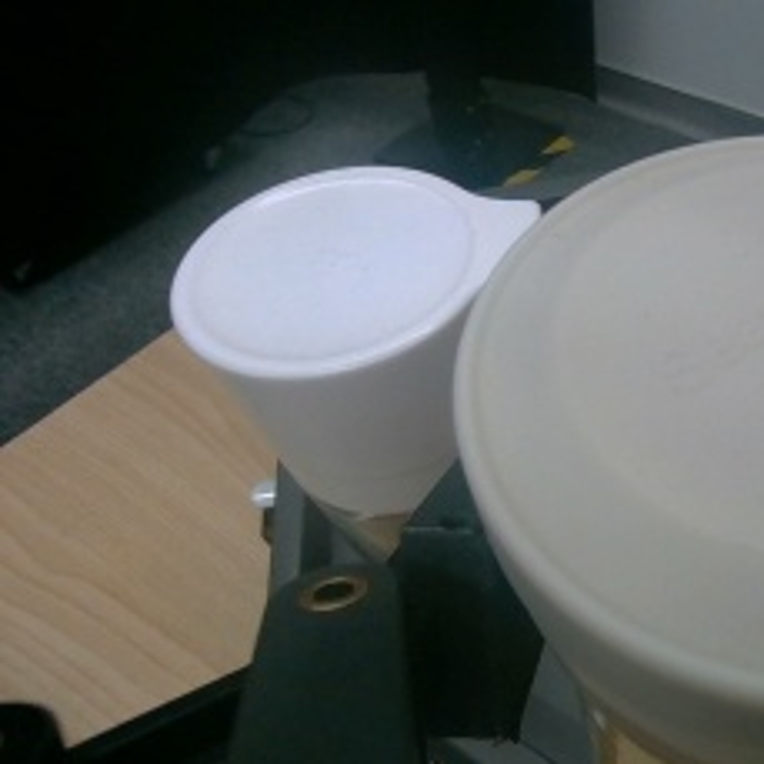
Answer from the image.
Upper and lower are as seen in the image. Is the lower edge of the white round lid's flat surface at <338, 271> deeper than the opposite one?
no
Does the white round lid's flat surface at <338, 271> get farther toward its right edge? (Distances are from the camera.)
no
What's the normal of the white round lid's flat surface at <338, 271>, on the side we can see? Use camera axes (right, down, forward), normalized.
[-0.30, -0.61, -0.73]
